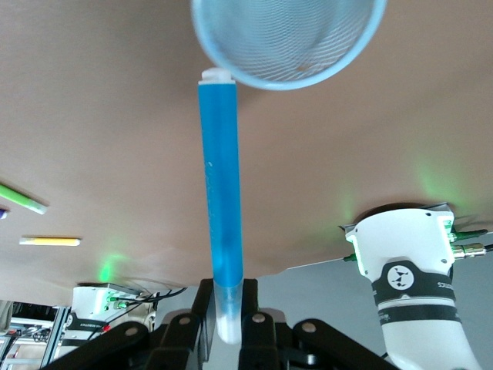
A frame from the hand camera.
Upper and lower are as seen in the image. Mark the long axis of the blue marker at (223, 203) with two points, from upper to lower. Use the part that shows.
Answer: (216, 68) and (231, 343)
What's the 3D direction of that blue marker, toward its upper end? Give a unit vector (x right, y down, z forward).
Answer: [-0.02, -0.93, -0.37]
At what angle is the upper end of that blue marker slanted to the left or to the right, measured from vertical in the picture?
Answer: 3° left
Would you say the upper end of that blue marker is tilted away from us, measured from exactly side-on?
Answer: no
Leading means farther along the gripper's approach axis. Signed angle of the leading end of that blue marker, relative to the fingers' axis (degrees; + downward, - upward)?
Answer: 75
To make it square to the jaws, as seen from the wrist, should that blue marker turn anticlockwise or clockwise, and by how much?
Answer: 0°
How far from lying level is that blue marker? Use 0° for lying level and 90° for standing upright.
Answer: 37°
